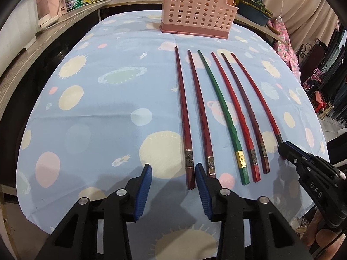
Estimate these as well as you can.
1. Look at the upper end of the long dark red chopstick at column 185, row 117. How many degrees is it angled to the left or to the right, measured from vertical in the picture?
6° left
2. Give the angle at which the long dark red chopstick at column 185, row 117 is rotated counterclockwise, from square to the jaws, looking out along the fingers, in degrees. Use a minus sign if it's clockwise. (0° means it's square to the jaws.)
4
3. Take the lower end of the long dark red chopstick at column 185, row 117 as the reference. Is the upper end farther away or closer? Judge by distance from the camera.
farther away
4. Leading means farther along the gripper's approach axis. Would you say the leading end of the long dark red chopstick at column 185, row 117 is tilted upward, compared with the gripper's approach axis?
yes
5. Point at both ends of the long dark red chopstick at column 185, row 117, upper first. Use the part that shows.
column 175, row 46 and column 191, row 189
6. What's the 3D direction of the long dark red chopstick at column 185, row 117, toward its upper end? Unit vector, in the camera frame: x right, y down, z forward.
[-0.05, -0.90, 0.43]
